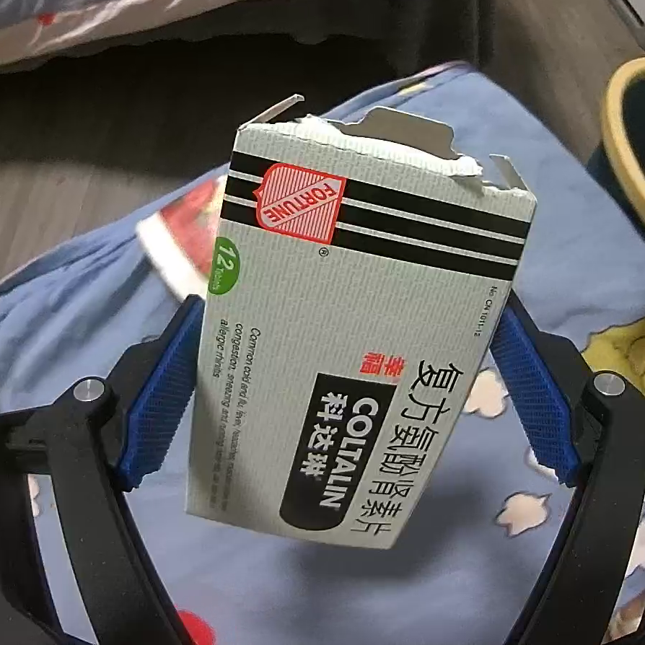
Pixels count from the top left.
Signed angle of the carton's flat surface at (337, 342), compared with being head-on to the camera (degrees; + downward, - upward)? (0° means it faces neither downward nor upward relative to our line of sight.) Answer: 26
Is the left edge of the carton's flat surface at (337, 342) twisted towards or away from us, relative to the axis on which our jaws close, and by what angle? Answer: 1° towards.
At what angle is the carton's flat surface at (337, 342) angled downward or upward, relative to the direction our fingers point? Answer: 9° up.
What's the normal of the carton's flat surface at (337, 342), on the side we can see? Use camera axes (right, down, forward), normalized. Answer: [-0.03, 0.40, -0.91]
